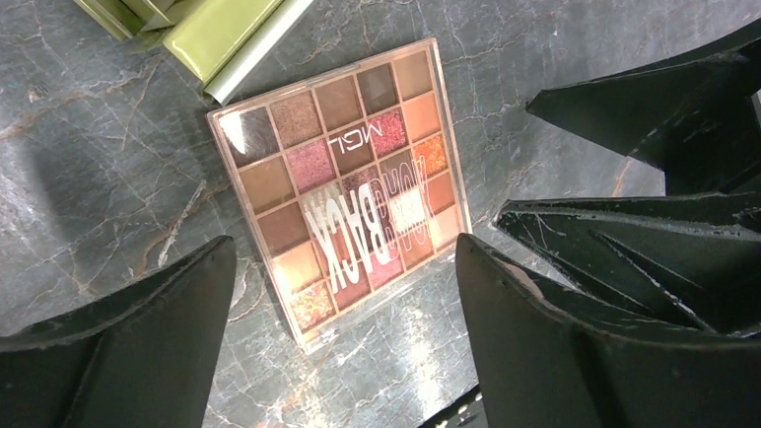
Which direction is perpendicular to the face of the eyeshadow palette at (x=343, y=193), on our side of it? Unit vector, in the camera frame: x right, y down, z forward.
x=0.56, y=0.24, z=-0.79
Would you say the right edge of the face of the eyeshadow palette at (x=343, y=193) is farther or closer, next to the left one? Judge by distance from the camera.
Farther.
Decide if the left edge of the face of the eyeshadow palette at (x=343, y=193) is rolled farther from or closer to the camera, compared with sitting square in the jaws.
Closer to the camera.
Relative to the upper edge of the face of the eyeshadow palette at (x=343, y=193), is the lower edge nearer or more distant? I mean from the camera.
More distant.
